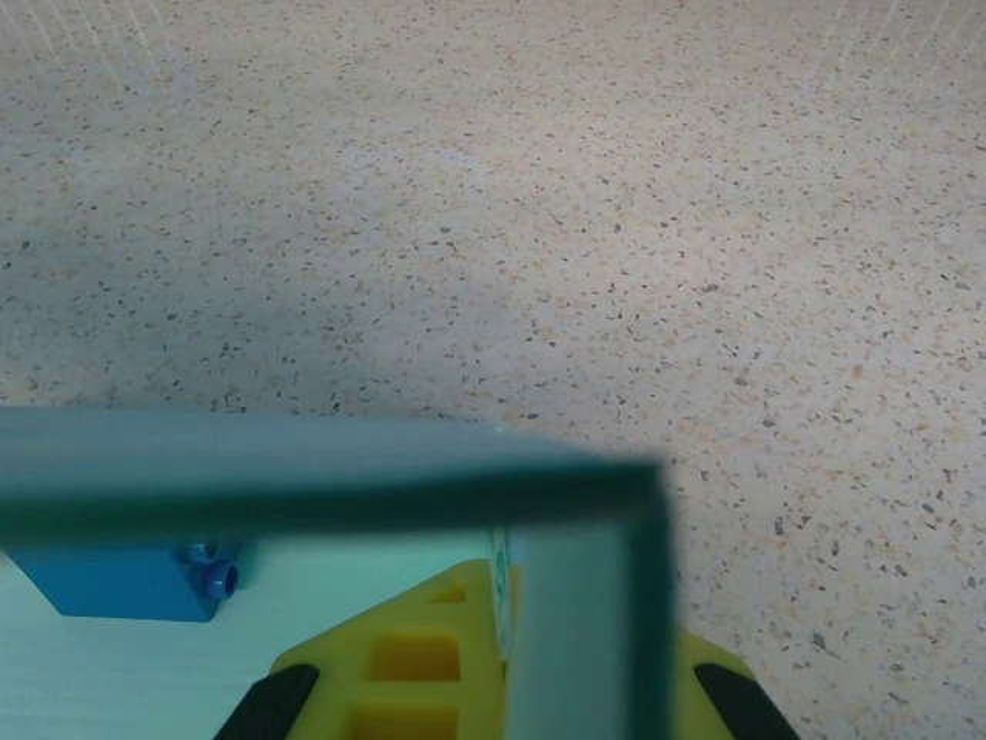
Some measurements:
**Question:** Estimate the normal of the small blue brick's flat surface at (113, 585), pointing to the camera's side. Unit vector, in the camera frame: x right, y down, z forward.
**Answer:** (-0.02, 0.65, -0.76)

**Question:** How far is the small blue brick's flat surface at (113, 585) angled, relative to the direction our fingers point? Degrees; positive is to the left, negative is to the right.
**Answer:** 1

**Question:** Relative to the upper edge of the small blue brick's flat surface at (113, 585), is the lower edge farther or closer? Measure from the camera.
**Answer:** Farther.

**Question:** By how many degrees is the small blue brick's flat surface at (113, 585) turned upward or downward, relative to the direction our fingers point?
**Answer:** Down by 15 degrees.

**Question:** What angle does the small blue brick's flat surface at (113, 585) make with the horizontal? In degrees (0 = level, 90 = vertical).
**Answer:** 77 degrees.

